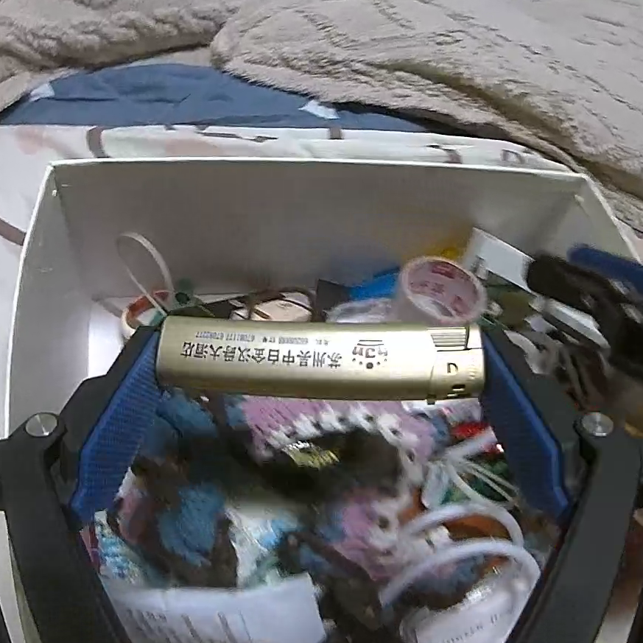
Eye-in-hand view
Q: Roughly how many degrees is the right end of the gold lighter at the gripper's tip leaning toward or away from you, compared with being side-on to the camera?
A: toward by 3 degrees
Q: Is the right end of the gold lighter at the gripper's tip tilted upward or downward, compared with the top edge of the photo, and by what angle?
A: down by 2 degrees
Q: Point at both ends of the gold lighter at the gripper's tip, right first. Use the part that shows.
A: (484,363) and (157,349)
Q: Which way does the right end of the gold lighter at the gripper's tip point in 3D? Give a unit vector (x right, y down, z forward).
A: [1.00, 0.04, -0.05]
